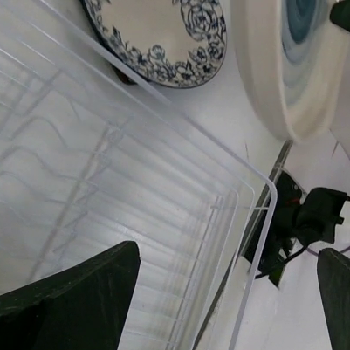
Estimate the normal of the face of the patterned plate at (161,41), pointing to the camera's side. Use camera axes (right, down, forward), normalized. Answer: (0.47, -0.13, -0.87)
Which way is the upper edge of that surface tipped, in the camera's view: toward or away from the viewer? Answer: away
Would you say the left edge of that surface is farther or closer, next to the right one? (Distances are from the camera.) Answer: closer
